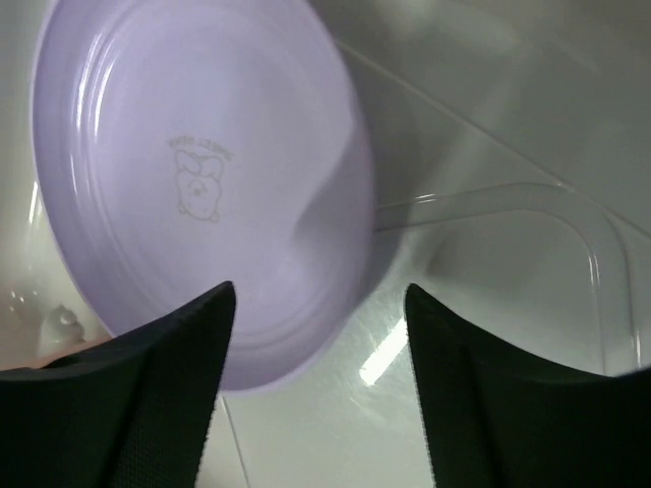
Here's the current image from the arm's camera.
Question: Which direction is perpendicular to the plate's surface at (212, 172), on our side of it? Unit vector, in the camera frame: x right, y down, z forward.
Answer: [-0.46, 0.24, -0.85]

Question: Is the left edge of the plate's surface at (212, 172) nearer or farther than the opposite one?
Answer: farther

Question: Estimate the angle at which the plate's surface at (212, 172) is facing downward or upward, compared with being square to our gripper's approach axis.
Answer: 35° upward

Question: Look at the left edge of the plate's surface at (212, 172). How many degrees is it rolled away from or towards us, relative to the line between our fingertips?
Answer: 26° away from us

